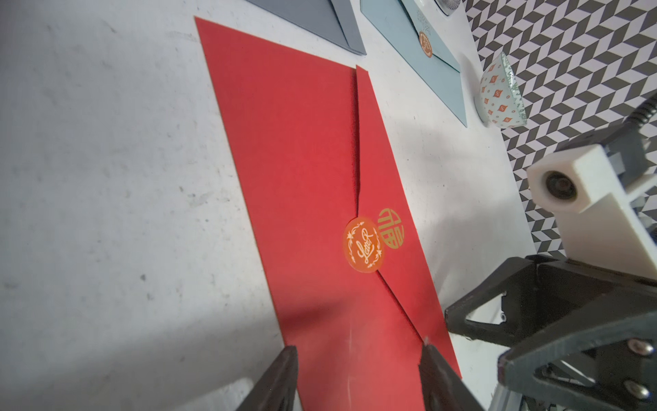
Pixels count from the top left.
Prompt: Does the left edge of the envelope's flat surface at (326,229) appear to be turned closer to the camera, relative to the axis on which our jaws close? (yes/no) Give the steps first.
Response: Normal (right, down, forward): (0.60, -0.26, -0.76)
Line between the fingertips: (1.00, -0.01, -0.08)
Result: yes

